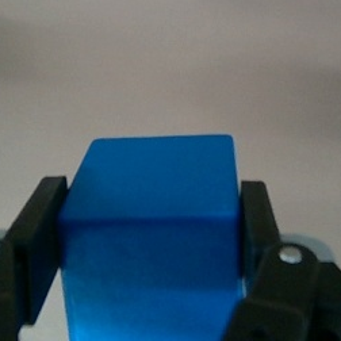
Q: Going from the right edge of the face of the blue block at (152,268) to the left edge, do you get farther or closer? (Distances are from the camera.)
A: Farther.
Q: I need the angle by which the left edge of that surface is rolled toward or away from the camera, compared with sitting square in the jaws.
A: 4° away.
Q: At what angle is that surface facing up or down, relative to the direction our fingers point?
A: 2° up.
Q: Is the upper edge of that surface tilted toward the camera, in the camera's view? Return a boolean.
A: True
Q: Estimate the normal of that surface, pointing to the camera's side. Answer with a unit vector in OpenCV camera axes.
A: (-0.10, 0.35, -0.93)
